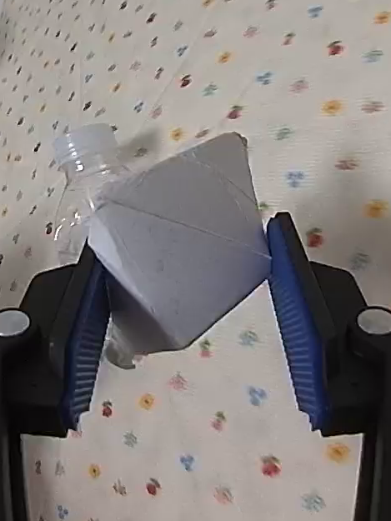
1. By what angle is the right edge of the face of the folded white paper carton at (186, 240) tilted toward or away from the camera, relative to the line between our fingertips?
Away from the camera by 14°
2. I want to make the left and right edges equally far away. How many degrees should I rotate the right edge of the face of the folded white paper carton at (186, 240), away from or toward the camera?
Turn it toward the camera by 14°
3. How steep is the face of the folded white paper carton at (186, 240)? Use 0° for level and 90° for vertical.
54°
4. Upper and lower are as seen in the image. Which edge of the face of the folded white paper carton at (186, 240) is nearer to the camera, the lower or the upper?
The lower edge
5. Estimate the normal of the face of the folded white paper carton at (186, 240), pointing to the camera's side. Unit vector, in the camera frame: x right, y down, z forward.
[0.26, -0.18, -0.95]
